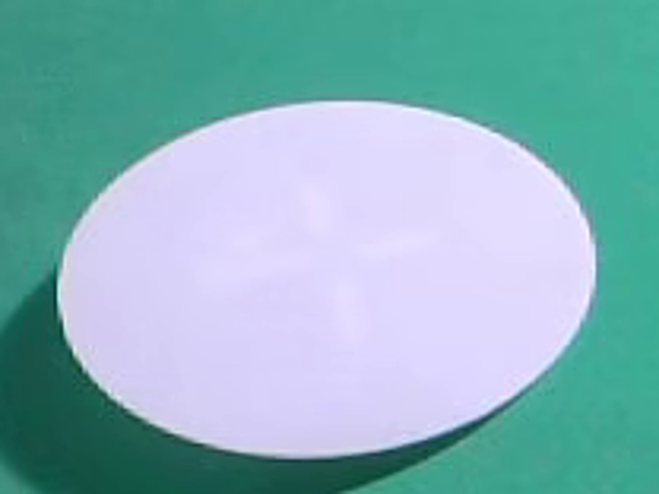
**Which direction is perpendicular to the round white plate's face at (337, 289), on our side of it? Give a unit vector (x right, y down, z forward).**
x=-0.14, y=-0.75, z=-0.65

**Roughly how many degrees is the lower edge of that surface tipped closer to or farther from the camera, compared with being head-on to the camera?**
47° closer.

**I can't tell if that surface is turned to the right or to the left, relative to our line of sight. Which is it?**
Left.

